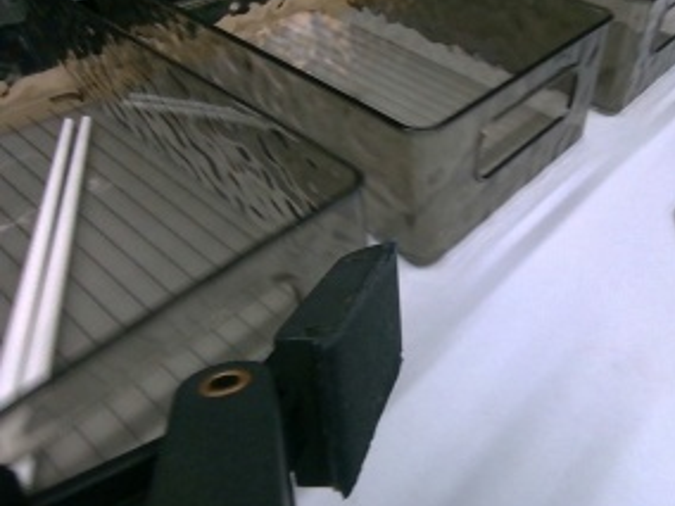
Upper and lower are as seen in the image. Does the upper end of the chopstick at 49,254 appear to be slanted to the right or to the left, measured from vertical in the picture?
right
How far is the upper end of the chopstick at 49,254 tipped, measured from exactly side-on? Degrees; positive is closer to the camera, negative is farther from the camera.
-48
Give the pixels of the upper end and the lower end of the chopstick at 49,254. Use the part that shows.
78,114 and 16,404
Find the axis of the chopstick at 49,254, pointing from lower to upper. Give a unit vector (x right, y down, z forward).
x=-0.19, y=-0.70, z=0.69
